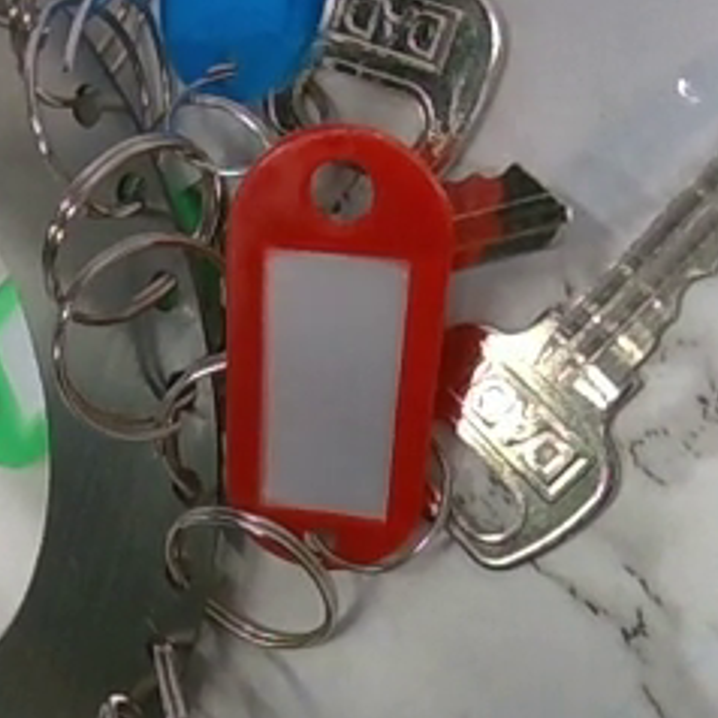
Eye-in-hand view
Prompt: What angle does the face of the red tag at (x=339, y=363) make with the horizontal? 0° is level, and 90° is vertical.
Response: 26 degrees

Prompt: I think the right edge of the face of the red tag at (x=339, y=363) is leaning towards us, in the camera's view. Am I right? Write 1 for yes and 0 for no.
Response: 1

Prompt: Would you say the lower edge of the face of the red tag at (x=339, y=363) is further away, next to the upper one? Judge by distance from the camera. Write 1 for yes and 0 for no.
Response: 1

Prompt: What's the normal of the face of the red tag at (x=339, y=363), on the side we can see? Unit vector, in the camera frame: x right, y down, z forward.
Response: [-0.15, 0.42, -0.89]

